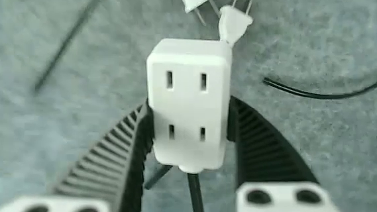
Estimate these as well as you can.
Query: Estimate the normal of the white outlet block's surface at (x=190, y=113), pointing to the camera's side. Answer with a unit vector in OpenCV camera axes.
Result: (-0.16, 0.53, -0.83)
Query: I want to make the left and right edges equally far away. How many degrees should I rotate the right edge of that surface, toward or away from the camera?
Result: Turn it 11° away from the camera
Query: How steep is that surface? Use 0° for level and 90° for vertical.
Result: 20°
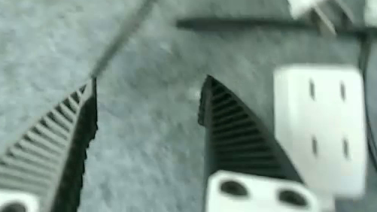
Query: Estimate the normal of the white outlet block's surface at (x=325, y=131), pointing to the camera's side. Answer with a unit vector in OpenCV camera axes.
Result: (0.06, 0.07, -1.00)
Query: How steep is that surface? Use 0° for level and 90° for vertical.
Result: 3°
